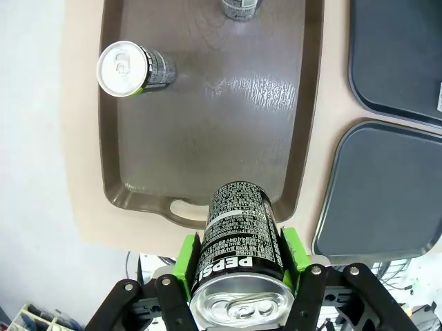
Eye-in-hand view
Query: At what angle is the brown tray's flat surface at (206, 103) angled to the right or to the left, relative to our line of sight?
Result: left by 5°
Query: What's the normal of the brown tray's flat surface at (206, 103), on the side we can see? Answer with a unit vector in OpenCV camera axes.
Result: [-0.03, 0.35, -0.94]
